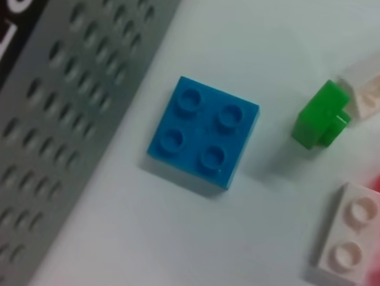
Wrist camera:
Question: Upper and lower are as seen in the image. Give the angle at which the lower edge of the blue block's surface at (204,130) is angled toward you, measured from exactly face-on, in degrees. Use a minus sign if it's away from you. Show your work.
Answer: Normal (right, down, forward): (-0.12, -0.18, -0.98)
Result: 12

